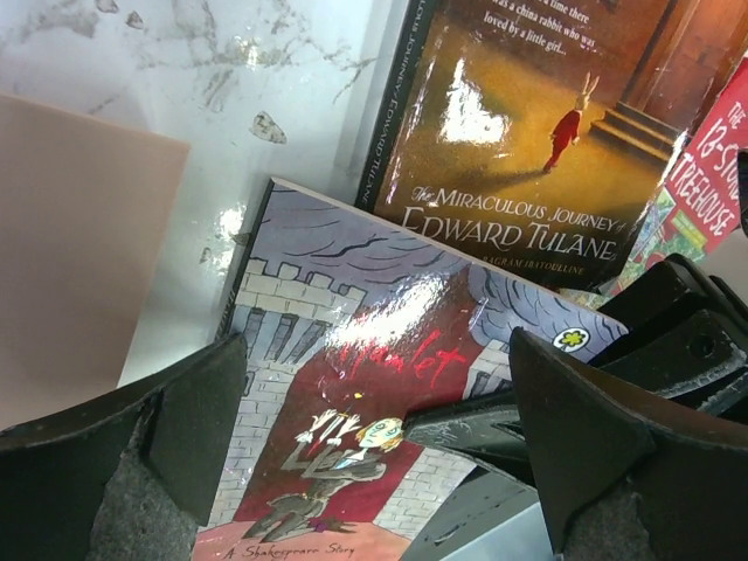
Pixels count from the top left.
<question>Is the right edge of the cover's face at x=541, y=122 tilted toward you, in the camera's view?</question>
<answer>no</answer>
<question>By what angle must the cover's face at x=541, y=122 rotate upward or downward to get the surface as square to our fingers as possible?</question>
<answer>turn it downward by 15°</answer>
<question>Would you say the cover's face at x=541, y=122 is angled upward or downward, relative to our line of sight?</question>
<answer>downward</answer>
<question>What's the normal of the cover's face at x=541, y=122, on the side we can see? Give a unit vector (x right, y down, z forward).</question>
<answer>x=0.39, y=0.53, z=-0.75</answer>
